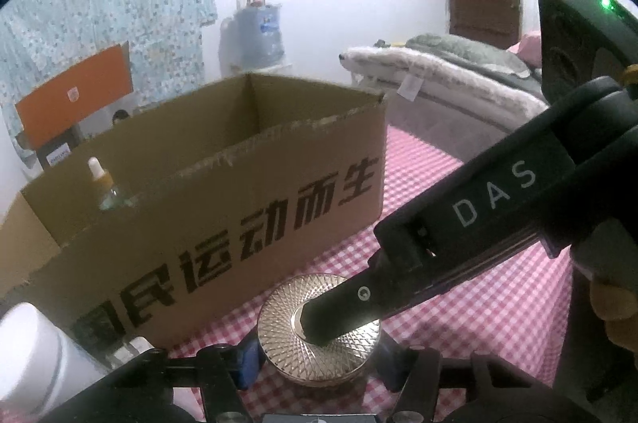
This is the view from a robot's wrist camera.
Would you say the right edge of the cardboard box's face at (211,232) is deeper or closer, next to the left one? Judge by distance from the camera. Deeper.
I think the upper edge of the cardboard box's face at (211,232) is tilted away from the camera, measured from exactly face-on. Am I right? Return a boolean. False
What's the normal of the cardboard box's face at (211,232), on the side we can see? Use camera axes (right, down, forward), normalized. x=0.62, y=0.46, z=-0.64
